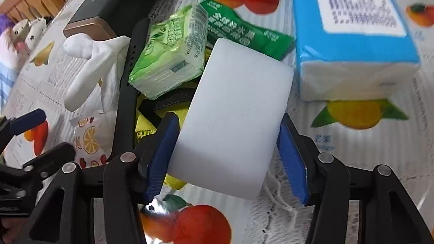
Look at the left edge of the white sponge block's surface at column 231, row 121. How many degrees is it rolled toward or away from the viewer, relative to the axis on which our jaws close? Toward by 6 deg.
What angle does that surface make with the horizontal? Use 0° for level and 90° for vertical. 25 deg.
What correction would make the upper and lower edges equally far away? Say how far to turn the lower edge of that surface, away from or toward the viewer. Turn it away from the viewer by 3 deg.
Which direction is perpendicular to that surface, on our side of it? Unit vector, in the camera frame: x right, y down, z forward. (0.07, -0.06, -1.00)
